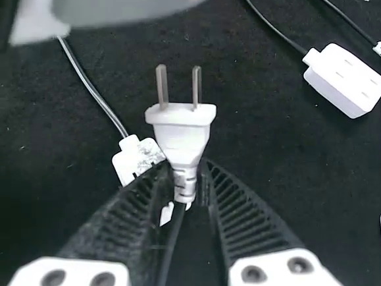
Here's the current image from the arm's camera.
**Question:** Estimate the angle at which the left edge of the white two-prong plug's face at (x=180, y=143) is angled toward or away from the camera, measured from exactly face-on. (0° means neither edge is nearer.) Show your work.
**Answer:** Normal (right, down, forward): [-0.14, 0.47, -0.87]
Result: 11 degrees away

